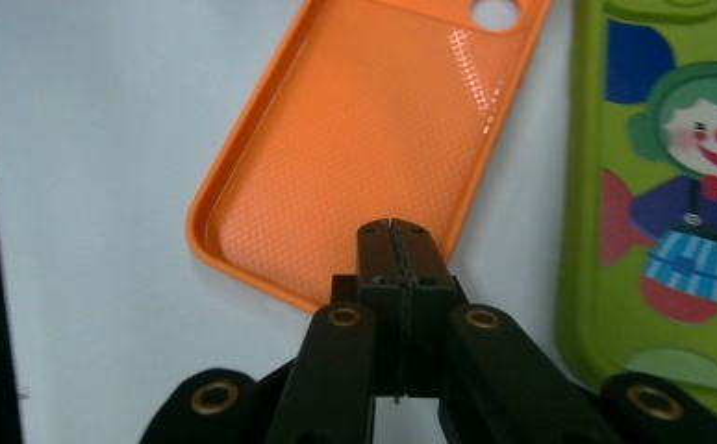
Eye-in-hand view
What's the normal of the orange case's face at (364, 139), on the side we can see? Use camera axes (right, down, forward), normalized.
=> (-0.06, -0.28, -0.96)
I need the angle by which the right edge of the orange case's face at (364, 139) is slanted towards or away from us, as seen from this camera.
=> 3 deg towards
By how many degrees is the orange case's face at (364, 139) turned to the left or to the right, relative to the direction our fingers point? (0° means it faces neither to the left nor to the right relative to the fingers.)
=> 6 deg left
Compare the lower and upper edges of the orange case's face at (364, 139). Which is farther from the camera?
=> Upper
